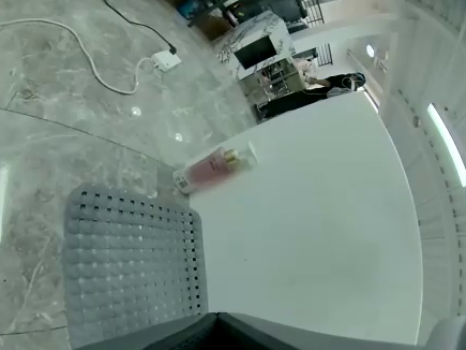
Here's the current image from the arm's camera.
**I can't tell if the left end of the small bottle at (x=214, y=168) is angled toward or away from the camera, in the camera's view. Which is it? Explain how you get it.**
Ends: left (x=176, y=186); right (x=255, y=151)
Axis, right to left (right, down, forward): (-0.90, 0.35, 0.27)
Result: Away from the camera.

